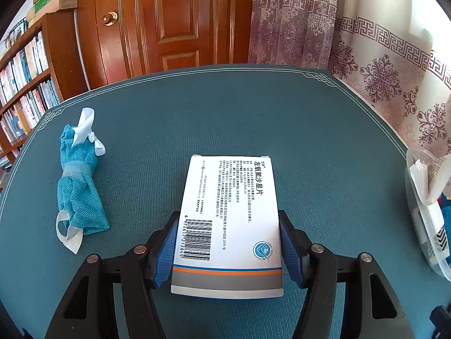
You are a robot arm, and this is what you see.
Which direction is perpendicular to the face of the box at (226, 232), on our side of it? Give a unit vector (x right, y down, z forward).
[-0.01, -0.59, -0.81]

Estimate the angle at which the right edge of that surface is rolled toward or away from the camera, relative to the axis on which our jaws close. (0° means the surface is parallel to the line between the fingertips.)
0 degrees

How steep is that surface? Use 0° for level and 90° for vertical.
3 degrees

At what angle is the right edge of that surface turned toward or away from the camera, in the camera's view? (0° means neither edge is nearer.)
0 degrees

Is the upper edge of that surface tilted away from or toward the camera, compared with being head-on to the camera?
away

